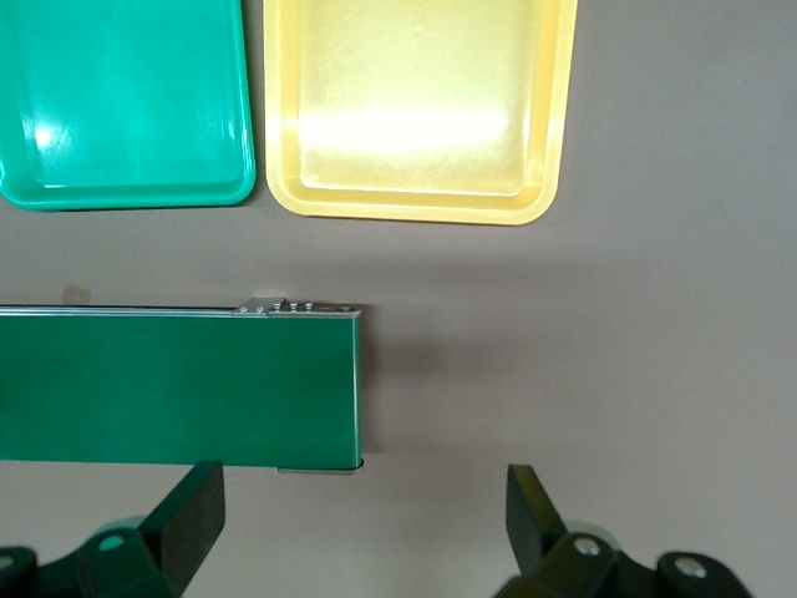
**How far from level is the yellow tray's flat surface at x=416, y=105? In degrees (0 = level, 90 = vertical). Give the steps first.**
Normal (right, down, forward): [-0.04, 0.23, -0.97]
Up: [-0.05, 0.22, -0.97]
Result: 0°

